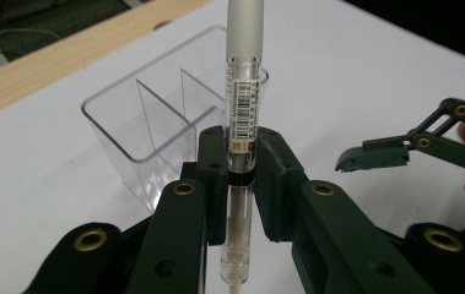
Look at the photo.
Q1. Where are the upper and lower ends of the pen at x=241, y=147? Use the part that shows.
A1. x=247, y=0 and x=236, y=293

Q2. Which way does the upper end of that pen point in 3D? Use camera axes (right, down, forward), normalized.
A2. x=0.03, y=-0.97, z=-0.24

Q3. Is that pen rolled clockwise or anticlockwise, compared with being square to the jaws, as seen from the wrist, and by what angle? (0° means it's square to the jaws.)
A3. Clockwise by 1°.

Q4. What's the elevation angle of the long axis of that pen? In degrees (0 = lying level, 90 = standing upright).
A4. 46°.

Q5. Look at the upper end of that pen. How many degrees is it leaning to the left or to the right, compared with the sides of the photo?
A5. To the right by 2°.

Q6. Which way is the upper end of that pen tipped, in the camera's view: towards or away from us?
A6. Towards us.

